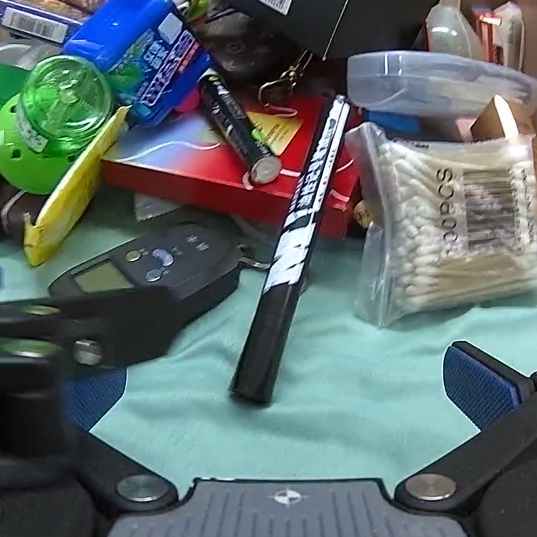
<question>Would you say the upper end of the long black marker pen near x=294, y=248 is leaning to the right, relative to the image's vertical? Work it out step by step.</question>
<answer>Ends: upper x=339, y=95; lower x=248, y=400
Result: Yes.</answer>
